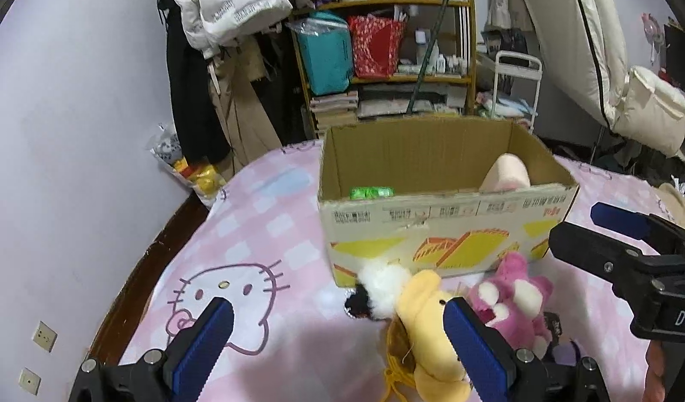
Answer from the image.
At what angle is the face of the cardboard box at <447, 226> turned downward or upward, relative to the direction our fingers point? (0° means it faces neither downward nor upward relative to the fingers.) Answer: 31 deg down.
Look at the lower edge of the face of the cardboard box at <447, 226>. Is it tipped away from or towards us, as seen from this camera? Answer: Away.
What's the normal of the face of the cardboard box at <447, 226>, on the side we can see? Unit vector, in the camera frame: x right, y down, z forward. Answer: (0.02, 0.65, -0.76)
